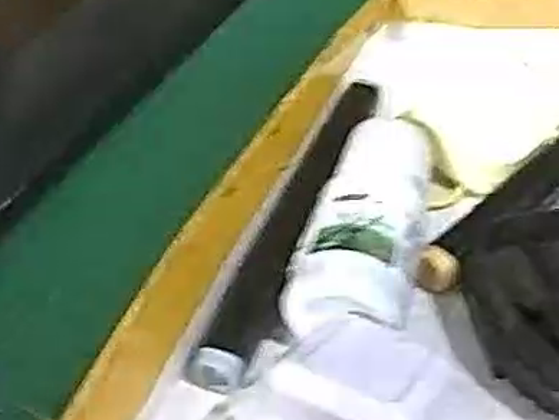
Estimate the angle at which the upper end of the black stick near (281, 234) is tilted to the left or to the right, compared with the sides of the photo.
Right by 27°

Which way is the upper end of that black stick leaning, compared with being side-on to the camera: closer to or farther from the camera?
Farther

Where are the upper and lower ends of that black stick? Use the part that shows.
(360, 80) and (203, 388)

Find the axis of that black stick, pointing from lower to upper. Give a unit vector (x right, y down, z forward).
[0.35, -0.67, 0.66]

